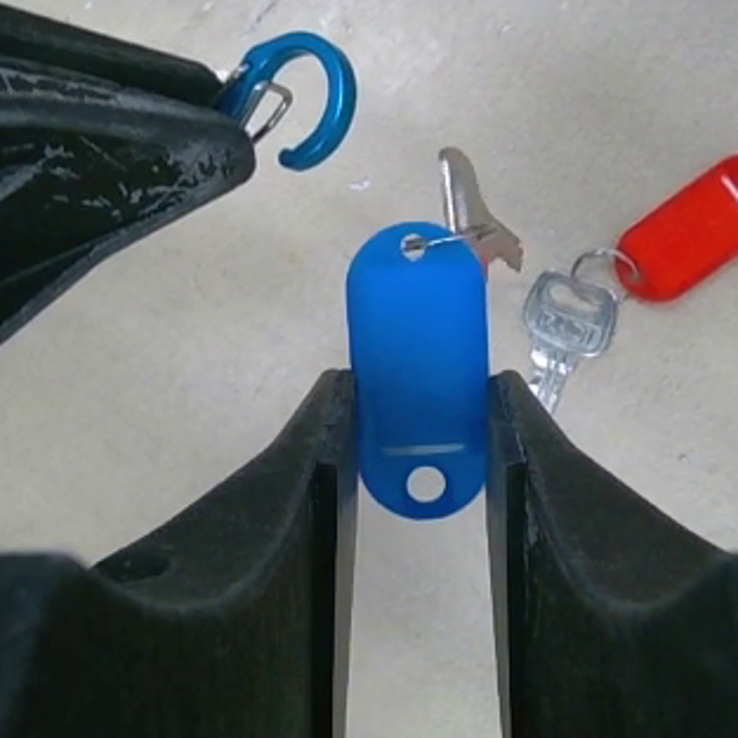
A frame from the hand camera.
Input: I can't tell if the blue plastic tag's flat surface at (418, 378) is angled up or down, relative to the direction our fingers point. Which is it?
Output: up
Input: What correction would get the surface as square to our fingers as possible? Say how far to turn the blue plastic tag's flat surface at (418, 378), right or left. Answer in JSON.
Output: {"turn": "left", "degrees": 3}
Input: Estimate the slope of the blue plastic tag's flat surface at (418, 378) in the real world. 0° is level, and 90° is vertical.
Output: 18 degrees
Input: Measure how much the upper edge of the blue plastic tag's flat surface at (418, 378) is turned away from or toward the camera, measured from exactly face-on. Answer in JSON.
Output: {"direction": "toward", "degrees": 15}
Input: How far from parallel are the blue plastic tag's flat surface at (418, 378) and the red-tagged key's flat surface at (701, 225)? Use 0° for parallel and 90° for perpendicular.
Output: 20 degrees
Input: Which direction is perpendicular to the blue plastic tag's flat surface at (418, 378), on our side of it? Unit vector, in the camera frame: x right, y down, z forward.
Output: x=-0.03, y=0.25, z=-0.97
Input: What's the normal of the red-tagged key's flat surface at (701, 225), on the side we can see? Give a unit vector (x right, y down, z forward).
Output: x=-0.33, y=0.09, z=-0.94
